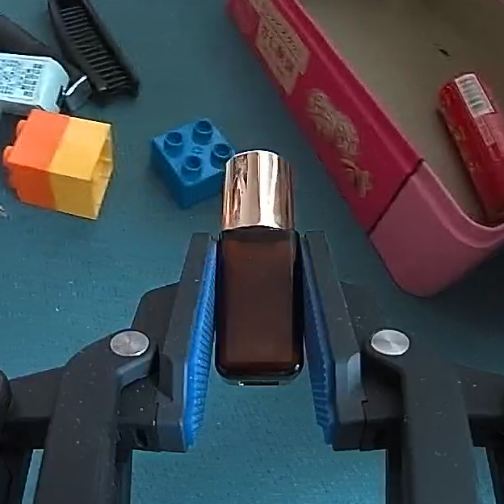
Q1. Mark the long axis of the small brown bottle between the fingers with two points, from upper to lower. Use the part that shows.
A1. (259, 149) and (253, 384)

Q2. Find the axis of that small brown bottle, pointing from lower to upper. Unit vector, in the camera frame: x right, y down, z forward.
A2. [0.03, -0.94, 0.35]

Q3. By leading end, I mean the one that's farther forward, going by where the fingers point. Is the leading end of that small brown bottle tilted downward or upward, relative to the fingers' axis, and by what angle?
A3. 39 degrees upward.

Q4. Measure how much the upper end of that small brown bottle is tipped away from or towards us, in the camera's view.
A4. 20 degrees away from us.

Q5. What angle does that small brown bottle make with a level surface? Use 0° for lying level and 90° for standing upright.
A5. 8 degrees.

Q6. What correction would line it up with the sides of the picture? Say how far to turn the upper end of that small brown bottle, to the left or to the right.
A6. Turn it 1 degree to the left.

